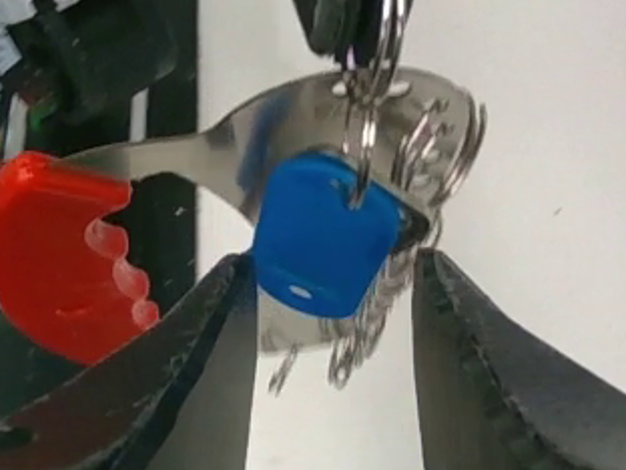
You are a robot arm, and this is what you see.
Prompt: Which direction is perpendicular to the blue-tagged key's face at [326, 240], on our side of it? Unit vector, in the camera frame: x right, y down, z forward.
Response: (-0.19, 0.41, -0.90)

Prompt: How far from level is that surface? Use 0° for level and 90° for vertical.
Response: 56 degrees

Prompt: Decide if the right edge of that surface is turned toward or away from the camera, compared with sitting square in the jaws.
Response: toward the camera

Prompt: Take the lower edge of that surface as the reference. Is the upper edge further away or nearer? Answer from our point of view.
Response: nearer

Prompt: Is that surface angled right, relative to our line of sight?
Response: nope

